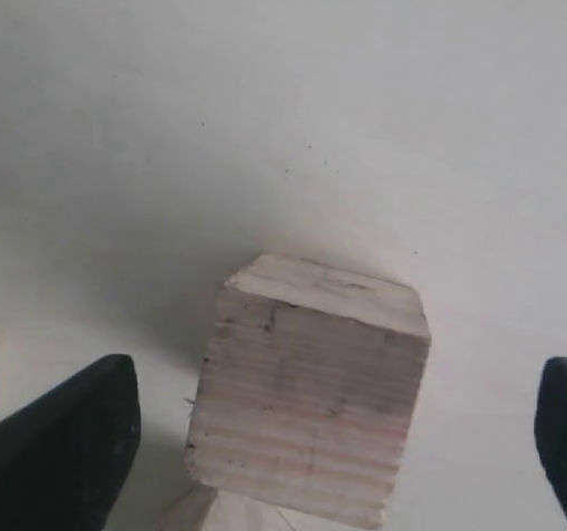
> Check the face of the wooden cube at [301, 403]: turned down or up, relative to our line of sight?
Down
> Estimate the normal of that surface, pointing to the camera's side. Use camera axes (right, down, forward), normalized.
[-0.17, 0.18, -0.97]
